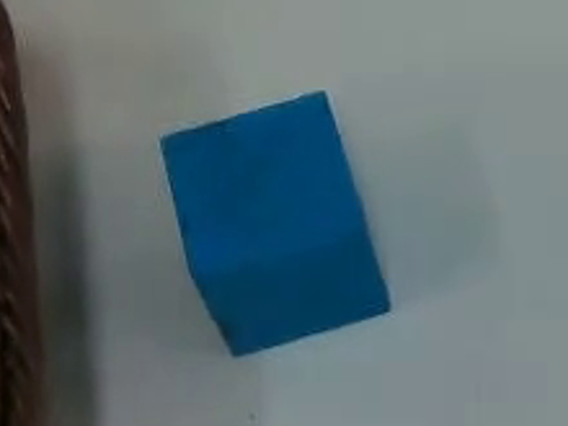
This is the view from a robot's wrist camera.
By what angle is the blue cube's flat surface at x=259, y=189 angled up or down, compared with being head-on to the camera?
33 deg up.
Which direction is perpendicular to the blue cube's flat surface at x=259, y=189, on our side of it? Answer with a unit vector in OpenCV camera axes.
[-0.19, -0.53, -0.83]
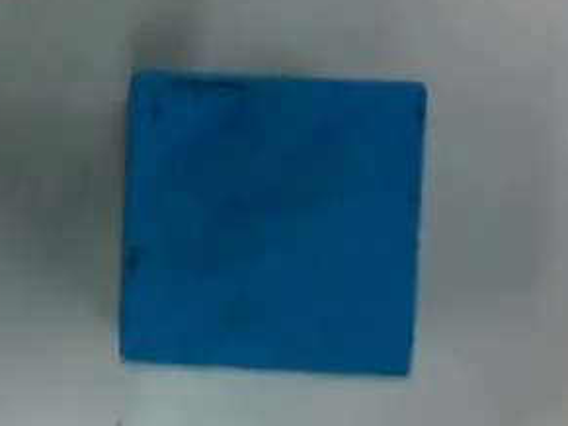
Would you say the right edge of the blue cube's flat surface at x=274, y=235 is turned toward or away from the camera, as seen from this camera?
Away from the camera.
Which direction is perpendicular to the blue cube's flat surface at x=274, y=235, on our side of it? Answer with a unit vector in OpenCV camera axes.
[0.15, -0.03, -0.99]
